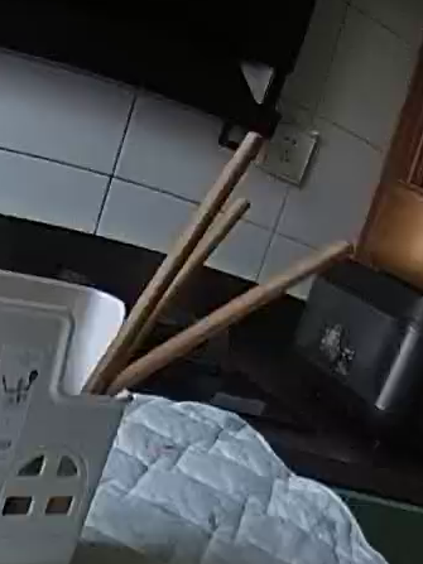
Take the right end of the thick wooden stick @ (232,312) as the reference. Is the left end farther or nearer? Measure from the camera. farther
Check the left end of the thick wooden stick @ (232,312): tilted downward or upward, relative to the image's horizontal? down
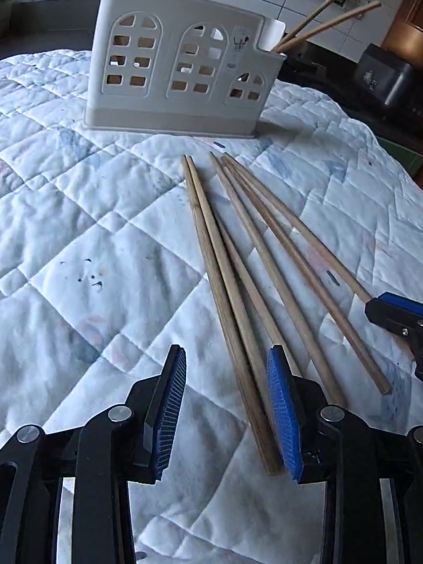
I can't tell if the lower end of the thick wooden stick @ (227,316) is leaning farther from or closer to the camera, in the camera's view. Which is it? closer
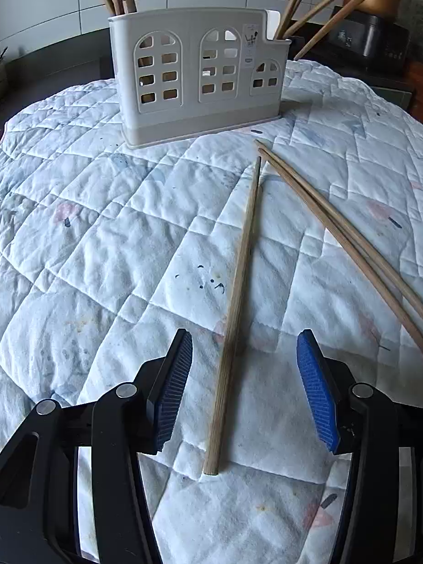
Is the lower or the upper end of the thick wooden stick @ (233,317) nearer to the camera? lower
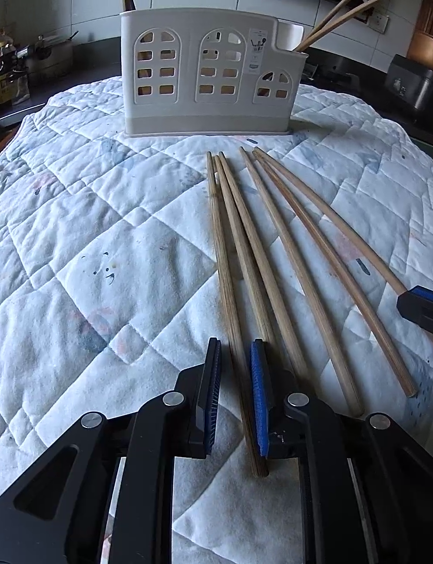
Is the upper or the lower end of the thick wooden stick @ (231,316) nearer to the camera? lower
